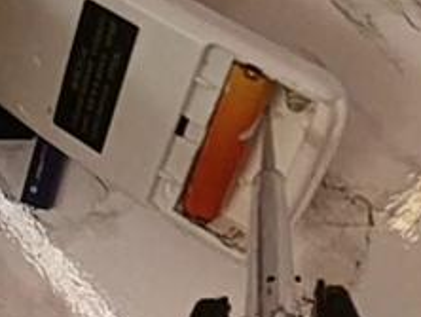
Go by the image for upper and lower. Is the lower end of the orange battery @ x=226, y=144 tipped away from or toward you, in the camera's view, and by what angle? 30° away.
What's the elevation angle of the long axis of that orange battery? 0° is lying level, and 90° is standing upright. 34°.
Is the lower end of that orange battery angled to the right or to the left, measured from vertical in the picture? Left.
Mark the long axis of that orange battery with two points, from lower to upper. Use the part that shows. x=198, y=221 and x=254, y=68
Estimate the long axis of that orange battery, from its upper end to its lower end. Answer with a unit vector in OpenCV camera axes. [-0.29, 0.80, 0.52]
